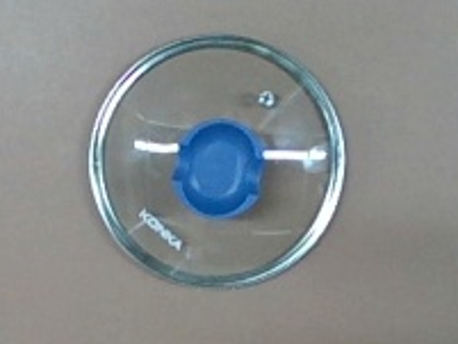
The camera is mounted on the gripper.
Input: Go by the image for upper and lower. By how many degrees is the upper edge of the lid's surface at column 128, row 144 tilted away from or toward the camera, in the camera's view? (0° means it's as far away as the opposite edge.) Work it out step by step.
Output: Normal (right, down, forward): x=0.06, y=0.06, z=-1.00
Result: toward by 2 degrees
